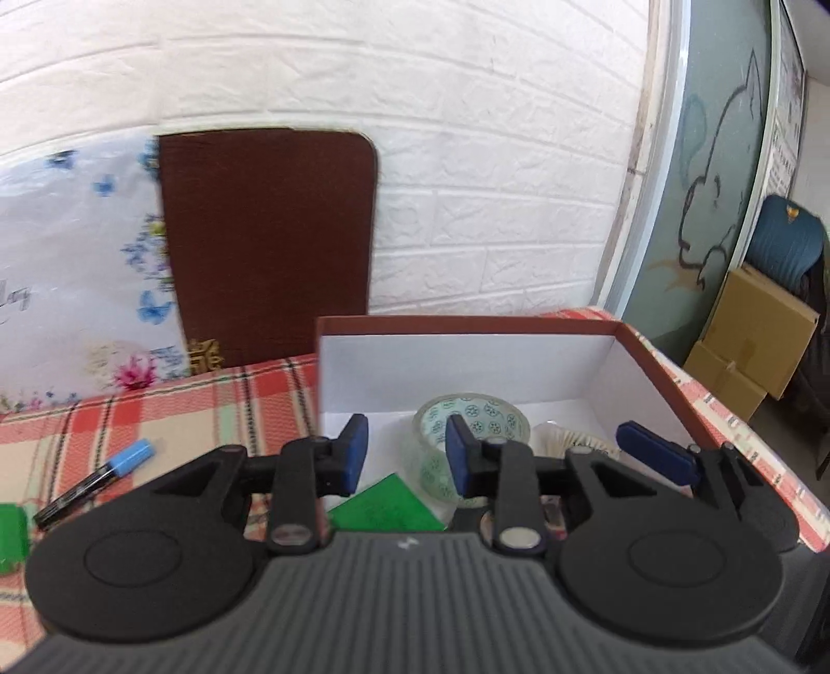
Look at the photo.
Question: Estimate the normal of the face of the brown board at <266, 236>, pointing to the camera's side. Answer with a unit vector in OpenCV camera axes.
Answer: (0.49, 0.49, -0.72)

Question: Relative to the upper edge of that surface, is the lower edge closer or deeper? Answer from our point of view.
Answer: Deeper.

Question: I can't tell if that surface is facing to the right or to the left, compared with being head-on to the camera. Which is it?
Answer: To the right.

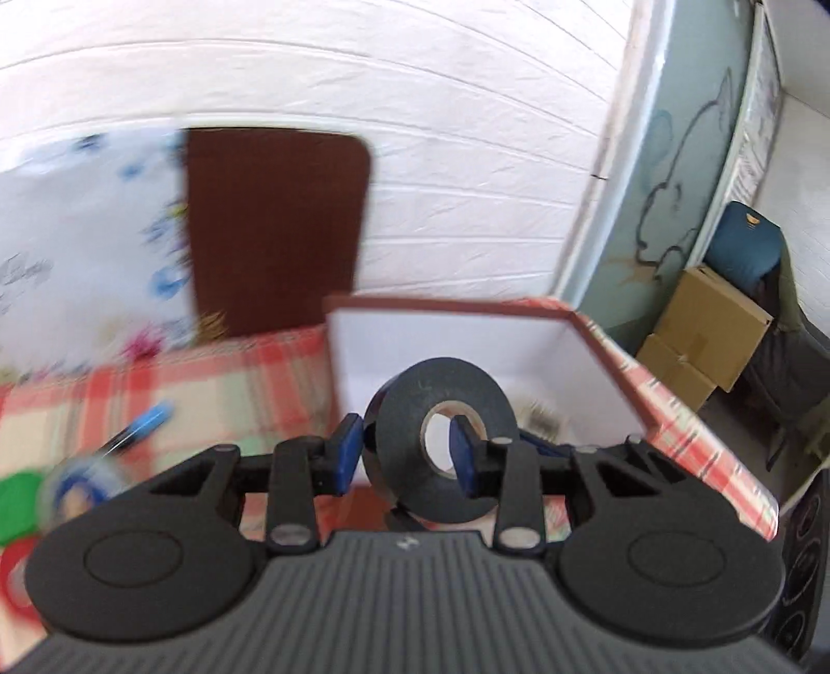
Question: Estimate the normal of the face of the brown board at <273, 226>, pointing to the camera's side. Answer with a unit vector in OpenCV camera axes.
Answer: (0.55, 0.53, -0.65)

